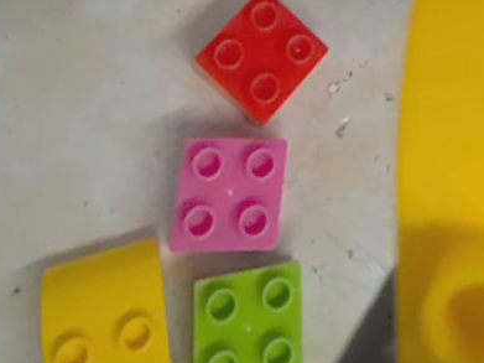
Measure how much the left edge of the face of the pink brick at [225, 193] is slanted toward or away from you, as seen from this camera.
1 deg away from me
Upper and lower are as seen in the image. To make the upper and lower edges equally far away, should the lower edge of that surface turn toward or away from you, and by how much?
Turn it 3 deg toward me
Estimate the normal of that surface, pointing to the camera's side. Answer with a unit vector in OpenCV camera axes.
(0.00, 0.04, -1.00)
